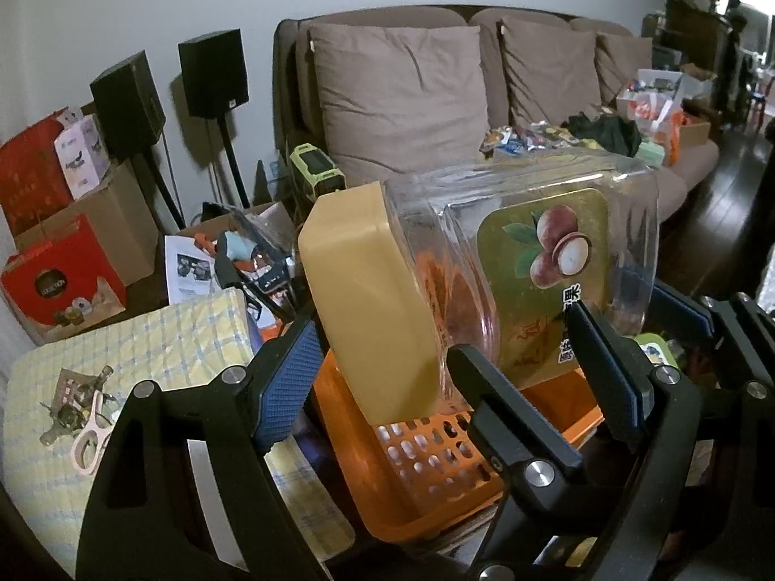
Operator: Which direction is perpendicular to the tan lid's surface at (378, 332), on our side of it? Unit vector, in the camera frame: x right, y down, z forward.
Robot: x=0.02, y=0.46, z=-0.89
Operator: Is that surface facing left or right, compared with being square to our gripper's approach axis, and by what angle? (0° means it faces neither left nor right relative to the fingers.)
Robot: right by 10°
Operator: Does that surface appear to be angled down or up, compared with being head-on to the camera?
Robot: down
